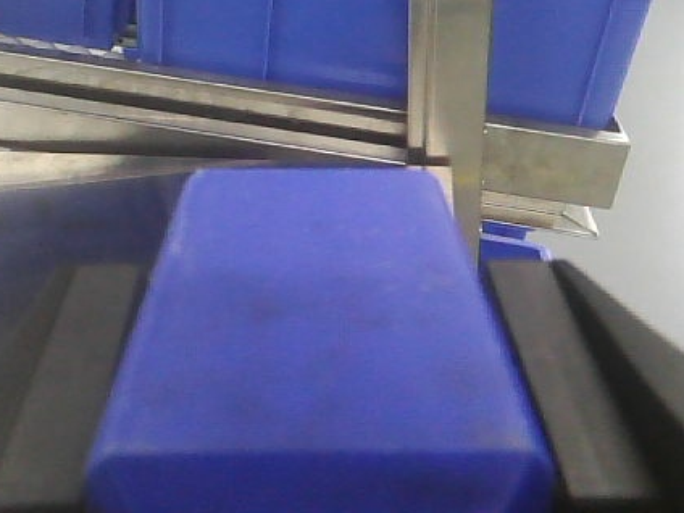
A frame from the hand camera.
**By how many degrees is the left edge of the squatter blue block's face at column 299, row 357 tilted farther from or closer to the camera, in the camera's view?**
5° farther from the camera

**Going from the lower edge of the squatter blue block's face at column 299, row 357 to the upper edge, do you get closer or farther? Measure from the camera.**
farther

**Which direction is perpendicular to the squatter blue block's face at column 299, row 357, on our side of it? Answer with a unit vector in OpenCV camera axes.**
(-0.03, -0.82, -0.58)

